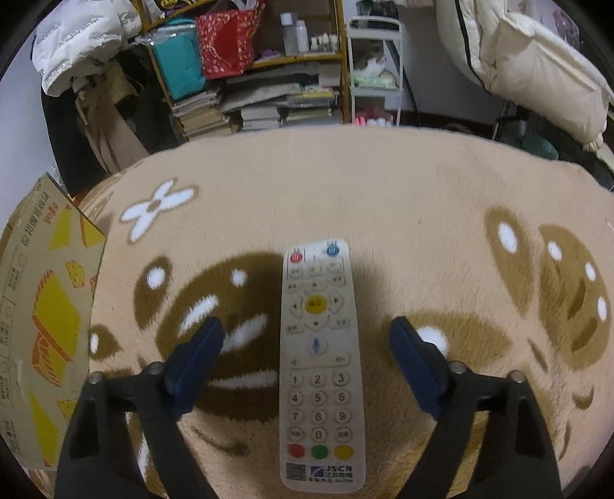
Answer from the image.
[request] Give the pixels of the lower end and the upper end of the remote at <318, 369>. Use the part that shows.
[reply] <320, 494> and <314, 240>
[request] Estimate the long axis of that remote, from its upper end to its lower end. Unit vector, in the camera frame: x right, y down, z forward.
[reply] (0.01, 0.80, -0.60)
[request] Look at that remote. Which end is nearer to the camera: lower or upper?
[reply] The lower end
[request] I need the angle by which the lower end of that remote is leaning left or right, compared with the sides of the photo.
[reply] Right by 1 deg
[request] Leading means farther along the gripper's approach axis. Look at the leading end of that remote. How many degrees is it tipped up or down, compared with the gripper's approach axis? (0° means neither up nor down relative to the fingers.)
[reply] Up by 39 deg
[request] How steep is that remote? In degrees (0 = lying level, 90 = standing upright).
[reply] 2 deg
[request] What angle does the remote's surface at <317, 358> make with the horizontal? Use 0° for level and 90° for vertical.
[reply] 9 deg
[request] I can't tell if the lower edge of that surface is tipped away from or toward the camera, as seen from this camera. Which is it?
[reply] Toward the camera
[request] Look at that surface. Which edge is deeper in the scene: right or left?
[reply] The left edge
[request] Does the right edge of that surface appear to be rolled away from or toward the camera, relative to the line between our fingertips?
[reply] Toward the camera
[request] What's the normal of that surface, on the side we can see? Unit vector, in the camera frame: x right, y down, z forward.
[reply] (-0.24, -0.58, -0.78)
